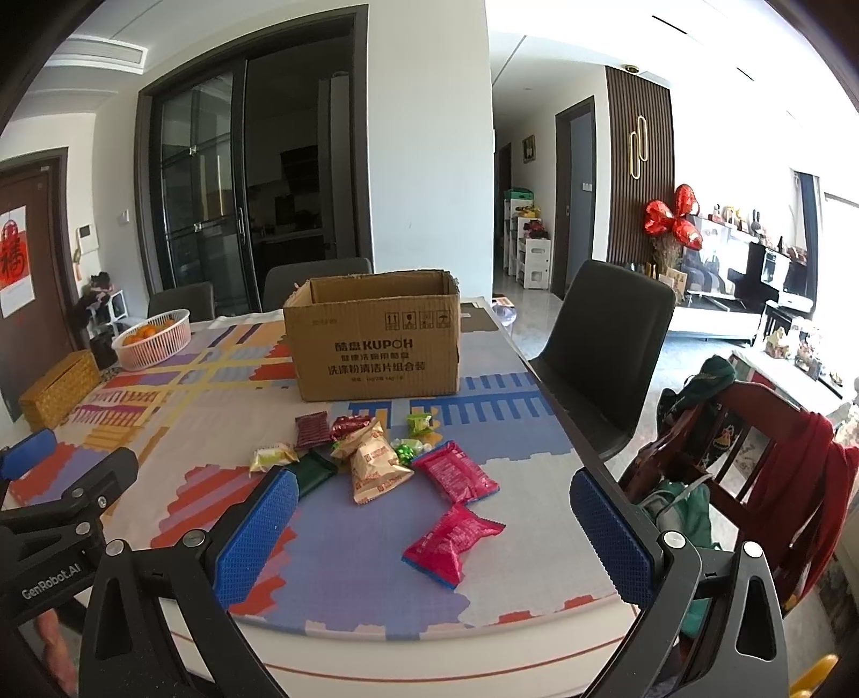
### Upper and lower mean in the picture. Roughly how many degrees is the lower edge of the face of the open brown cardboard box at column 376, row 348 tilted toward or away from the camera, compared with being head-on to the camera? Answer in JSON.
{"direction": "away", "degrees": 28}

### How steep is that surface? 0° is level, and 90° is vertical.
87 degrees.

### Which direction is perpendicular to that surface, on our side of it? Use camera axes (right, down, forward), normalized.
(0.06, 0.46, -0.88)

